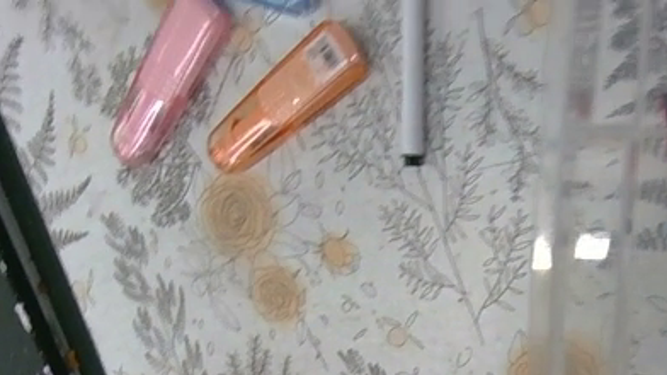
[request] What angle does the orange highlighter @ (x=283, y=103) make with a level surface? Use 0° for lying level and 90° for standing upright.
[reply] 3 degrees.
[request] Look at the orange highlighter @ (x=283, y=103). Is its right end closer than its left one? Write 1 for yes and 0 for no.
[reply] 1
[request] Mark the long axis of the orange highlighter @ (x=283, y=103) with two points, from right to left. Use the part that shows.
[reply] (x=355, y=42) and (x=214, y=163)
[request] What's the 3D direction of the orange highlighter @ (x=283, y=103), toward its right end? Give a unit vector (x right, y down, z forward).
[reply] x=0.75, y=-0.56, z=-0.36
